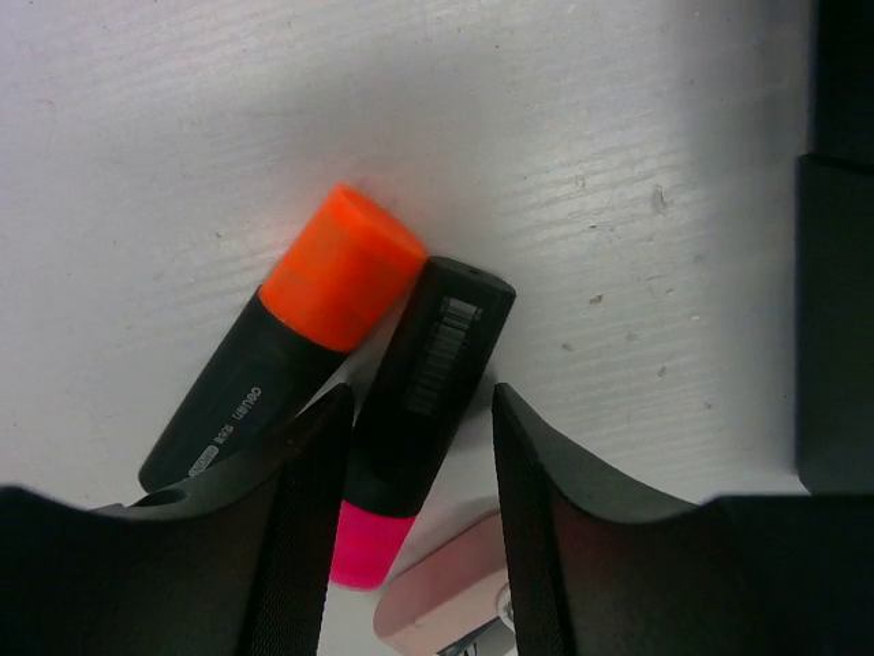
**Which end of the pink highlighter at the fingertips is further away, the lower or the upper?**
The lower end.

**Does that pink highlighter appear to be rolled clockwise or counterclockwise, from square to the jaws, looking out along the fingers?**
Clockwise.

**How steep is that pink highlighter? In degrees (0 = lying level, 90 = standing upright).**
8°.

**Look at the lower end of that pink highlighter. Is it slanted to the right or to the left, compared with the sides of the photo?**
To the left.

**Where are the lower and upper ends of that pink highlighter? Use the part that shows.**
(x=348, y=588) and (x=471, y=267)

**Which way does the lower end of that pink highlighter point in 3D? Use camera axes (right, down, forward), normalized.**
x=-0.34, y=0.90, z=0.26

